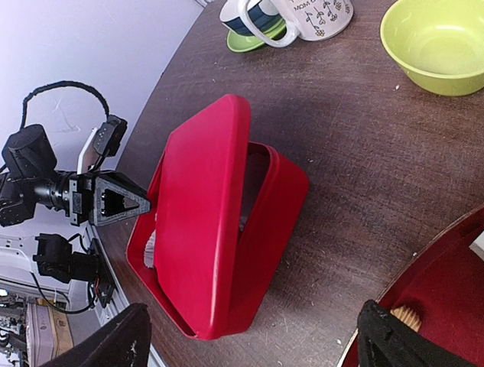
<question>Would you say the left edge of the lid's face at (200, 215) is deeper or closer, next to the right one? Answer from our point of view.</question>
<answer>deeper</answer>
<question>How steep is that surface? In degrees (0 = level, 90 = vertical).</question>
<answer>19°</answer>
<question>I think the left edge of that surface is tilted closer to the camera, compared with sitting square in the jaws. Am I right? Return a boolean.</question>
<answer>false</answer>
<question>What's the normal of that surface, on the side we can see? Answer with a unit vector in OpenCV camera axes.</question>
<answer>x=-0.85, y=-0.13, z=-0.52</answer>
